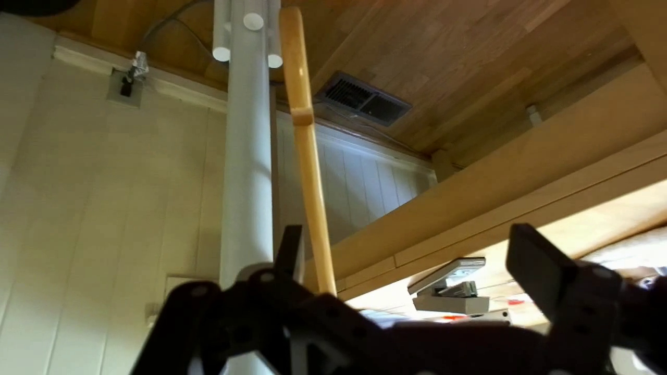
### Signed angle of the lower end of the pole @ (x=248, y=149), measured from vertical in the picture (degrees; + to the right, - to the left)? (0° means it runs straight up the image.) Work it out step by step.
Ends: lower (x=246, y=287); upper (x=249, y=1)
Result: -1

